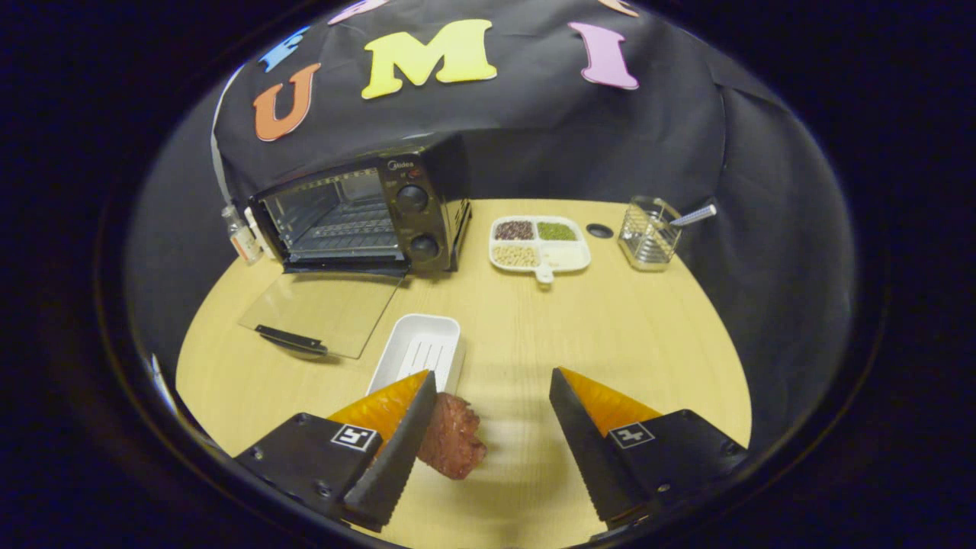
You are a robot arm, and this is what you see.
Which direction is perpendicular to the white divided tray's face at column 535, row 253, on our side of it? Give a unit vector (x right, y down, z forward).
x=-0.08, y=-0.69, z=-0.72
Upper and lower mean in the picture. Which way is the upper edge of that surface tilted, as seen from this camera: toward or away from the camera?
Away.
